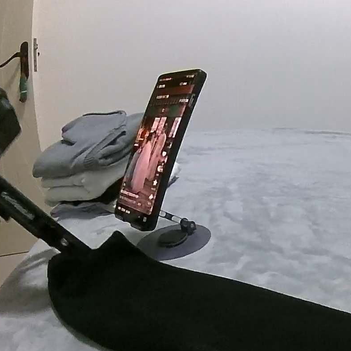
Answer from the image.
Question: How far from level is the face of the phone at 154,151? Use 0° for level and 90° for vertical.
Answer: 62 deg

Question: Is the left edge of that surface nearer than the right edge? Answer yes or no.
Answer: no

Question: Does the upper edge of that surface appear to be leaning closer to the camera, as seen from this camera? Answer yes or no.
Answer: no

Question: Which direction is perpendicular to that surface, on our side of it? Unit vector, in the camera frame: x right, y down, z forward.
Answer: [-0.75, -0.24, -0.62]

